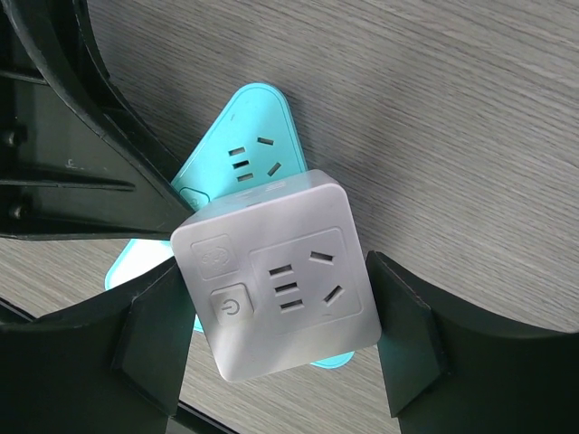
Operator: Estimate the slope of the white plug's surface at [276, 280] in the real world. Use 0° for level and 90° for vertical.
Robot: 12°.
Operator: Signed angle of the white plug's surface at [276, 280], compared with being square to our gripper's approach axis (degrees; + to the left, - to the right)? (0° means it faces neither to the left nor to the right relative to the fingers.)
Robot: 0
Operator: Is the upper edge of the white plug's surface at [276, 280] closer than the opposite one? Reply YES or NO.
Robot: YES
